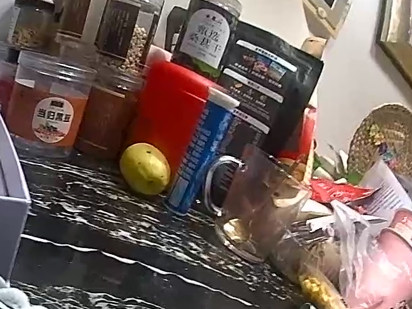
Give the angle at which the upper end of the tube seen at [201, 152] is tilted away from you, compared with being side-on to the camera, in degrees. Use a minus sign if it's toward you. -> -8
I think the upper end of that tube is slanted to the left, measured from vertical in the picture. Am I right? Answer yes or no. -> No
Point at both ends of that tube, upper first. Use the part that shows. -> [226, 94] and [173, 210]
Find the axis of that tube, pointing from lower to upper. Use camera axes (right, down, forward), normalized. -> [0.46, -0.88, -0.13]
